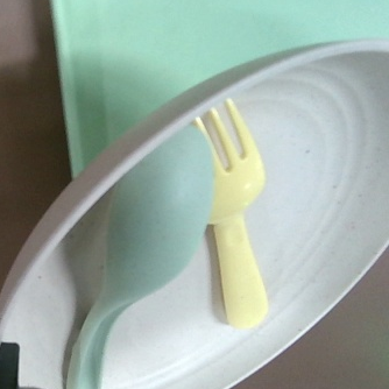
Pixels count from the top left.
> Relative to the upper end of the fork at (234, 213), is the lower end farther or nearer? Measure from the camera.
farther
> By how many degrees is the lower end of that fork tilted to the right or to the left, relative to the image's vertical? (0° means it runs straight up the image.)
to the right by 4 degrees
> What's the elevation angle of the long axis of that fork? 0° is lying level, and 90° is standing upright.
2 degrees
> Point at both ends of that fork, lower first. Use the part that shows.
(241, 327) and (226, 99)
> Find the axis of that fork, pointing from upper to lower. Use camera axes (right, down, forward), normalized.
x=0.10, y=0.79, z=0.60
